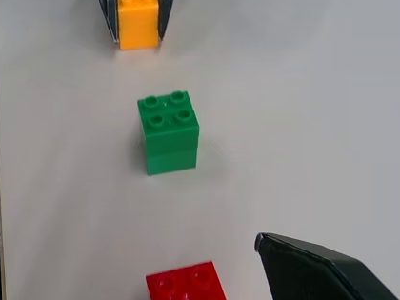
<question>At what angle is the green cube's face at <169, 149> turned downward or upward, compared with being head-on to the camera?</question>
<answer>48 degrees down</answer>
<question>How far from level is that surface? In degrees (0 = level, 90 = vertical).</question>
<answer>90 degrees</answer>
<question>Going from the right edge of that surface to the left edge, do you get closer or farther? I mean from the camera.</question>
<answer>closer</answer>
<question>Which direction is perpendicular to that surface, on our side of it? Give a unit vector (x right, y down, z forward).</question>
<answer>x=0.25, y=0.73, z=-0.64</answer>
